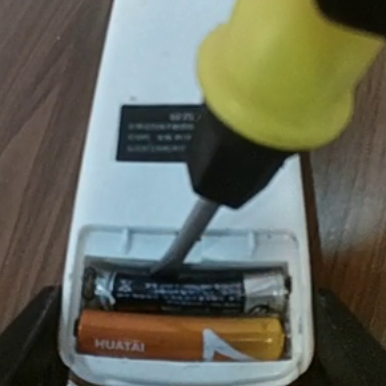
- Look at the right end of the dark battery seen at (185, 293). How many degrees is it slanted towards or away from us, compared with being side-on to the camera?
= Towards by 1°.
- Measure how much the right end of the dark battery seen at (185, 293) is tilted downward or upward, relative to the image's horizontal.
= 0°.
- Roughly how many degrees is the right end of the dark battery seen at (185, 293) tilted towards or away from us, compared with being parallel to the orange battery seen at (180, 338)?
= Towards by 3°.
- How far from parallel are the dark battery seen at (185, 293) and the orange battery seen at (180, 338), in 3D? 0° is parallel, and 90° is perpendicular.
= 4°.
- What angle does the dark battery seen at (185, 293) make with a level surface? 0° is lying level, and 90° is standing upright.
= 22°.
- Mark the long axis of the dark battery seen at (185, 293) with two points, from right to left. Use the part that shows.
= (289, 290) and (82, 290)
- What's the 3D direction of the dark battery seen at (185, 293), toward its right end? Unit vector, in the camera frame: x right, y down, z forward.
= [1.00, -0.01, 0.00]
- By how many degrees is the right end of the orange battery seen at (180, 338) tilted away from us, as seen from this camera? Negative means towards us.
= 2
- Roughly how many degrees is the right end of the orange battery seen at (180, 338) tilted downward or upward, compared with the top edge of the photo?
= Down by 2°.
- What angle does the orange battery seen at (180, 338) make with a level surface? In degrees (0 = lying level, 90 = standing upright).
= 25°.
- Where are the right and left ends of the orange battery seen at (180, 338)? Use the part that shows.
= (283, 338) and (77, 330)
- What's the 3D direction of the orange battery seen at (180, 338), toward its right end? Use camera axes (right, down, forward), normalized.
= [1.00, 0.05, 0.04]
